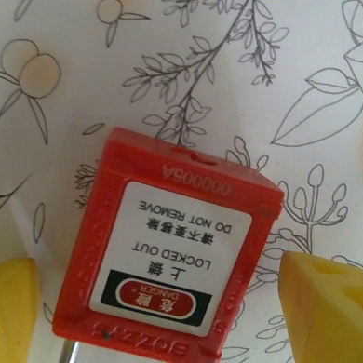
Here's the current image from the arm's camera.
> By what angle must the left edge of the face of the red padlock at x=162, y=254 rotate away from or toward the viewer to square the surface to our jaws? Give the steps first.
Normal (right, down, forward): [0.11, 0.32, -0.94]
Line between the fingertips: [1.00, -0.02, 0.07]
Result: Turn it away from the viewer by 2°.
